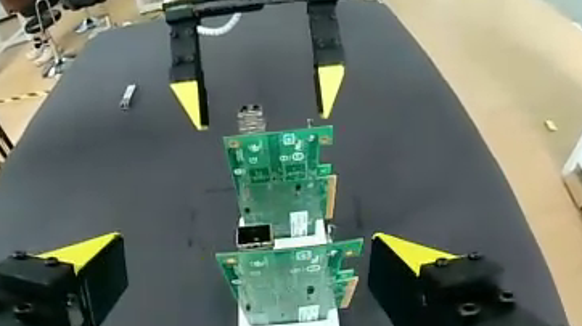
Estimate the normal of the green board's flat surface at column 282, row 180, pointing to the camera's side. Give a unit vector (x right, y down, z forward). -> x=0.13, y=0.75, z=-0.65
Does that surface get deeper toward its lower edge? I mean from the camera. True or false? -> true
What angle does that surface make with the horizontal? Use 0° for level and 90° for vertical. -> 88°
